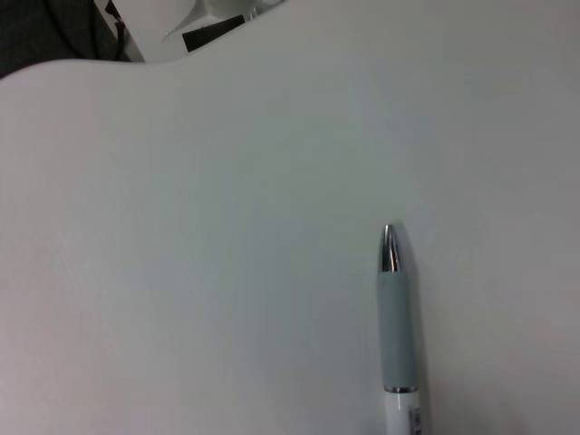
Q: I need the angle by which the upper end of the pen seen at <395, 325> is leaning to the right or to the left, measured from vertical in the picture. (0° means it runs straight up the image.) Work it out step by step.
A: Ends: upper <388, 225>; lower <403, 434>
Result: 4 degrees left
